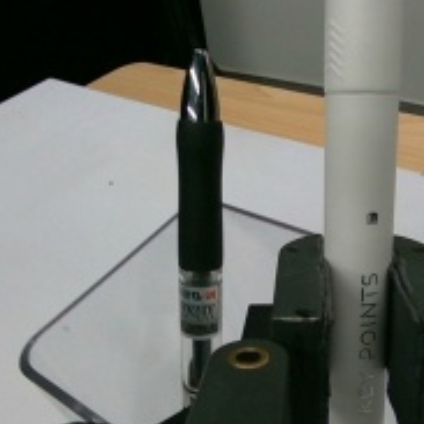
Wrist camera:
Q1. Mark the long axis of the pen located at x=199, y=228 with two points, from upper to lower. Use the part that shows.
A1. x=199, y=49 and x=201, y=403

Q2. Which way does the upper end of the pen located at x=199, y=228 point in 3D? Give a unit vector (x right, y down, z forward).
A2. [0.01, -0.97, -0.26]

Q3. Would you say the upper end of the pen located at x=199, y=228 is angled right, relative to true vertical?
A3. yes

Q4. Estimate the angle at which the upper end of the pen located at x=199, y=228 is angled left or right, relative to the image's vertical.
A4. 0 degrees

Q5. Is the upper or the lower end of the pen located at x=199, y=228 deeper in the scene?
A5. lower

